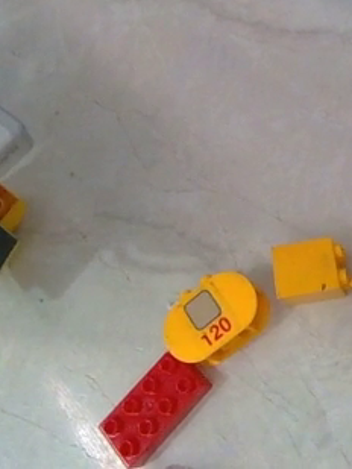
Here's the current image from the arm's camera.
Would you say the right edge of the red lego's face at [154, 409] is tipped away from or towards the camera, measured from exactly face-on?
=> towards
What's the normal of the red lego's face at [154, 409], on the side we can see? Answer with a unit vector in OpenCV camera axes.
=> x=-0.36, y=-0.25, z=-0.90
